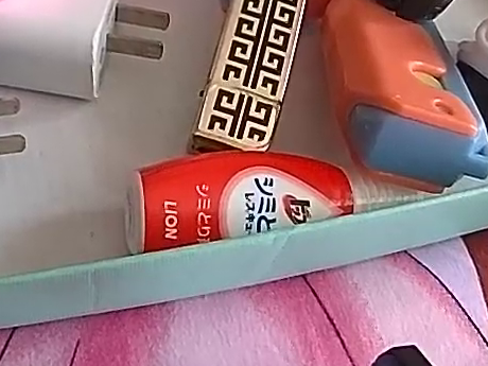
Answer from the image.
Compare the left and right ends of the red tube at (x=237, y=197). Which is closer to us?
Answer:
left
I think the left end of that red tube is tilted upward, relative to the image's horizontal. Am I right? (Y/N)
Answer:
N
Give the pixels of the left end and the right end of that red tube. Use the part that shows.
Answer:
(x=123, y=214) and (x=351, y=179)
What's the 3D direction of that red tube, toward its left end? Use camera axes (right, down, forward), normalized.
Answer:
(-0.93, 0.14, -0.33)
